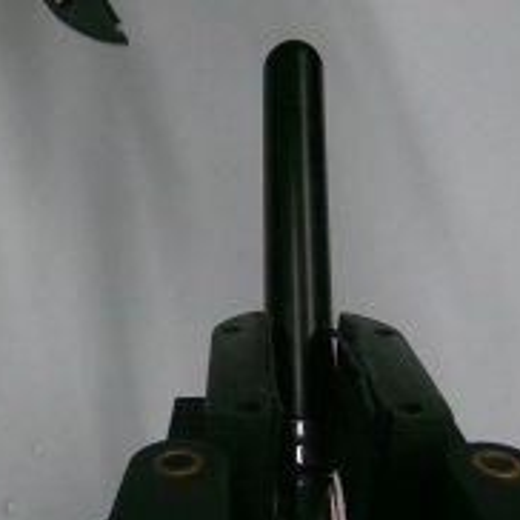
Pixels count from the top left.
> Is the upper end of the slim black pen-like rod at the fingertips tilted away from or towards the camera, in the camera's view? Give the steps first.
Ends: upper (295, 41); lower (300, 418)
Axis, lower to upper (right, down, forward): (-0.01, -0.97, 0.26)
Result: away from the camera
